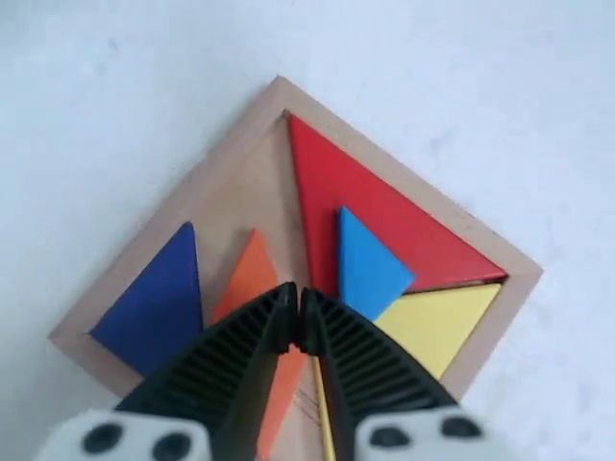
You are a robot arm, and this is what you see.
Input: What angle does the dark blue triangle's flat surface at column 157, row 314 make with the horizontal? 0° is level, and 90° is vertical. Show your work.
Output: Normal (right, down, forward): [0.03, -0.19, -0.98]
Up: [0.09, -0.16, -0.98]
Result: 4°
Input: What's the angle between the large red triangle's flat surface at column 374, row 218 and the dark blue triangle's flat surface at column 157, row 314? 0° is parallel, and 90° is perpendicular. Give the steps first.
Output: Normal (right, down, forward): [0.07, -0.16, -0.98]
Other normal: [0.03, -0.19, -0.98]
Result: 3°
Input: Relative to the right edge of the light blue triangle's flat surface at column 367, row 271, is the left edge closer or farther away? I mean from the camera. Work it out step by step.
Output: Normal (right, down, forward): [0.14, -0.18, -0.97]
Result: closer
